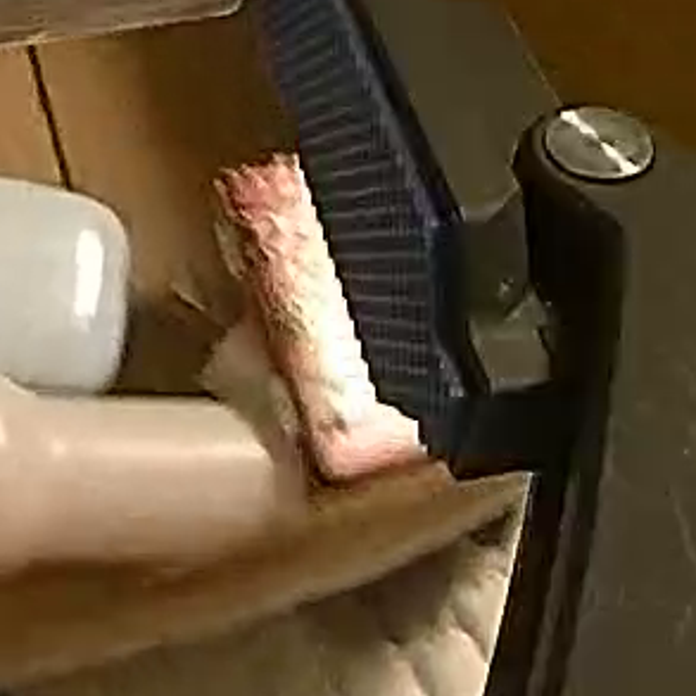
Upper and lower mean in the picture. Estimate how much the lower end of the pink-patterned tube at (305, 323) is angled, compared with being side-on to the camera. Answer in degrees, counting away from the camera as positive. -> -12
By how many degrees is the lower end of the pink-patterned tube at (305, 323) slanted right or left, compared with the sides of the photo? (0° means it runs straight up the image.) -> right by 21°
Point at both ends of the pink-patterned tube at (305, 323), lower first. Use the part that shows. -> (365, 483) and (243, 162)
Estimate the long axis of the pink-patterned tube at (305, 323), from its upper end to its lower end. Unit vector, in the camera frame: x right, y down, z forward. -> [0.36, 0.91, -0.18]
